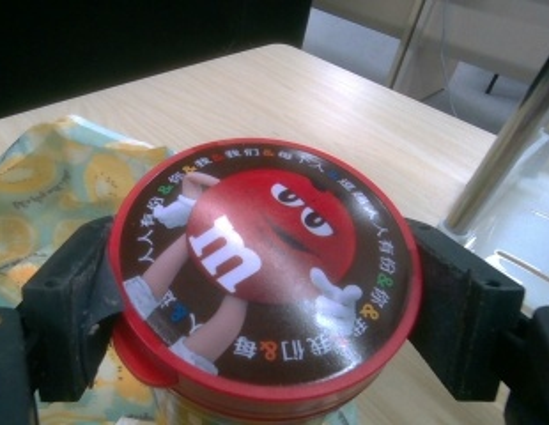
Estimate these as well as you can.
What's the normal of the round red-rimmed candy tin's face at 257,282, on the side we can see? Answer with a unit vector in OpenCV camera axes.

(0.13, -0.62, -0.77)

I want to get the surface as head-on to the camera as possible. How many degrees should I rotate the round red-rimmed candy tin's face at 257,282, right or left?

turn it 7 degrees left

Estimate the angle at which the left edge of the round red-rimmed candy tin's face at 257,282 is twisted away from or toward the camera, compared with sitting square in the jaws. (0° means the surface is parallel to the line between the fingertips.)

1 degree toward the camera

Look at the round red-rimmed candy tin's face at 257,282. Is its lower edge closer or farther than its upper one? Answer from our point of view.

closer

